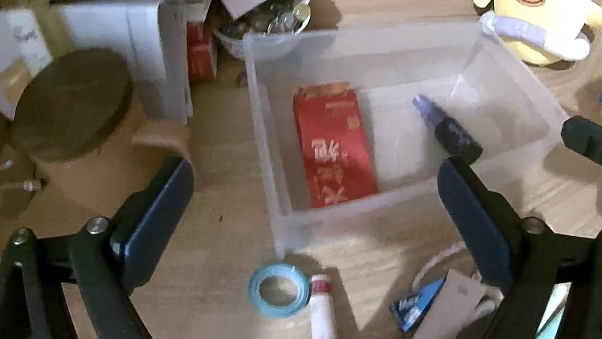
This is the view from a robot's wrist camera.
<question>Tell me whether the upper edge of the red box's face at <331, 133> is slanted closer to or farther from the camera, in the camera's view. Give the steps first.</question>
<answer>Normal (right, down, forward): (0.06, -0.16, -0.98)
Result: farther</answer>
